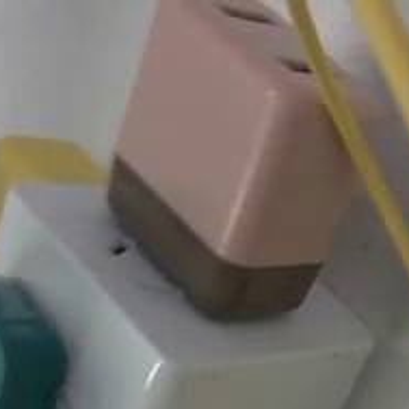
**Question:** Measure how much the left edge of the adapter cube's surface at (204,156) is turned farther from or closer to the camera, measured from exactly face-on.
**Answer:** farther by 50°

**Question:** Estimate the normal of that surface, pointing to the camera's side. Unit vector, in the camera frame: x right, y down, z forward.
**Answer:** (-0.76, -0.03, -0.65)

